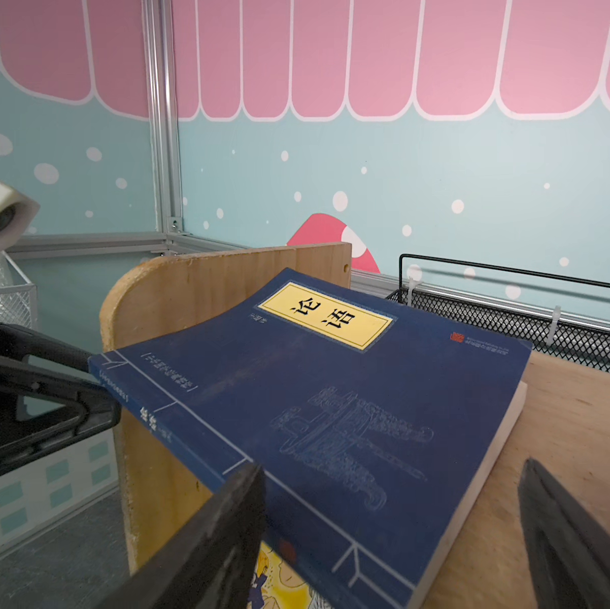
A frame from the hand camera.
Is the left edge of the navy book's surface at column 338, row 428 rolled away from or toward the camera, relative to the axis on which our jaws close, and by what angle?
toward the camera by 2 degrees

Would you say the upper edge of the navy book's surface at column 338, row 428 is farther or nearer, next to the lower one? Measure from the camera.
farther

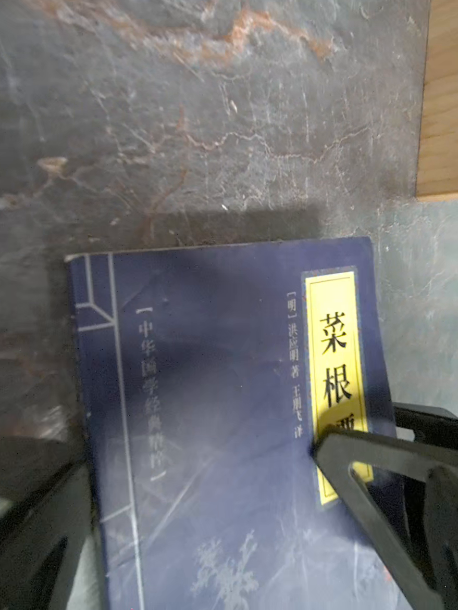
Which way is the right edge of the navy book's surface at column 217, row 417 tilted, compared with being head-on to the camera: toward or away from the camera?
away from the camera

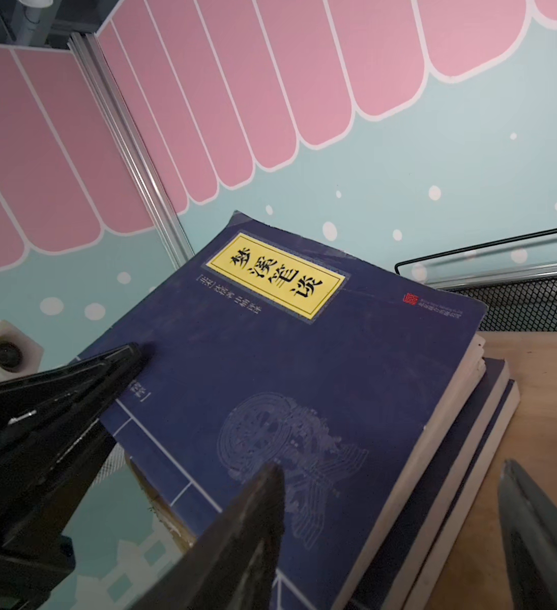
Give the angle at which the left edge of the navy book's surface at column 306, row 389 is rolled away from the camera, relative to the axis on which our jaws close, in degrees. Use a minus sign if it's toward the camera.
8

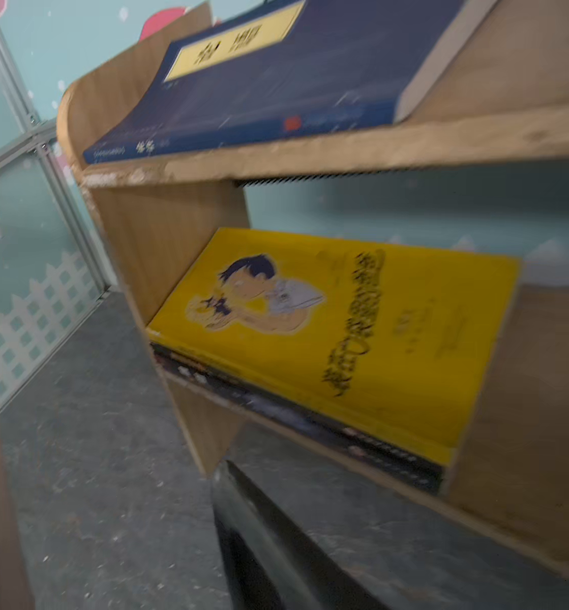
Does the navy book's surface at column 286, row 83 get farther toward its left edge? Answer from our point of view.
yes

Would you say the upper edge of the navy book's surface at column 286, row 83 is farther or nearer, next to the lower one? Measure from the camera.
farther

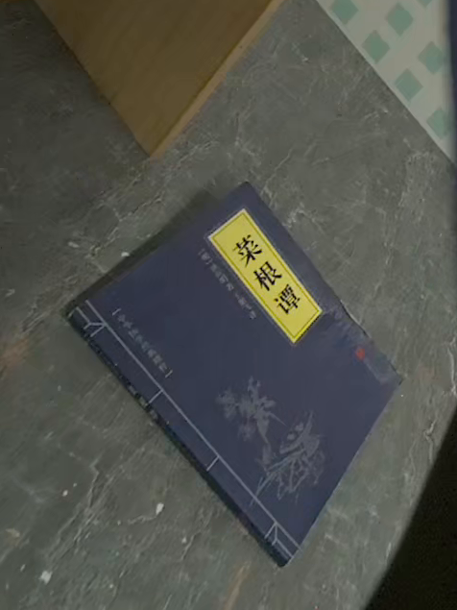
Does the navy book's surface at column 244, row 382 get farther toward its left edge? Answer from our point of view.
no

